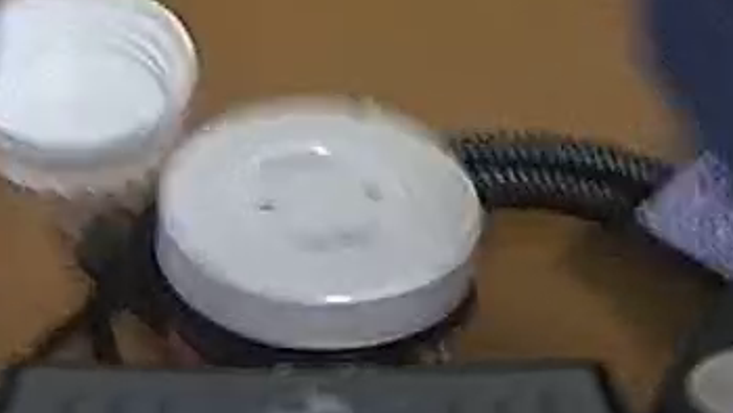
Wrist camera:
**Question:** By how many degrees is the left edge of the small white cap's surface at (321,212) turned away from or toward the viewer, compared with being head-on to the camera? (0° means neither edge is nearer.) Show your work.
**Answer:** Normal (right, down, forward): (0.04, -0.62, -0.78)
Result: 2° toward the viewer.

